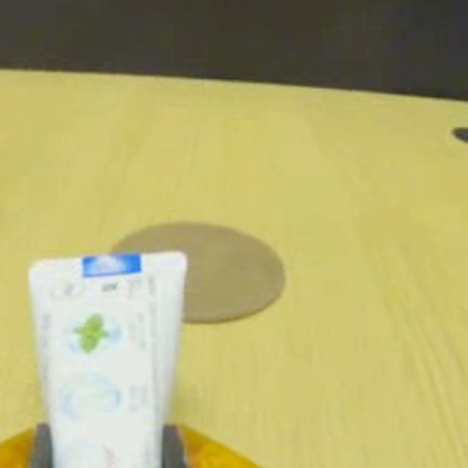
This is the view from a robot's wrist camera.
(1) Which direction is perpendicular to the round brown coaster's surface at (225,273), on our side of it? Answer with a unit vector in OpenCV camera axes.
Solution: x=0.11, y=-0.85, z=-0.52
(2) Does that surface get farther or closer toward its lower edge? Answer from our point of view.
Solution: closer
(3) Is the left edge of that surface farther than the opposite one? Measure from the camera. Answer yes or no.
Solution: no
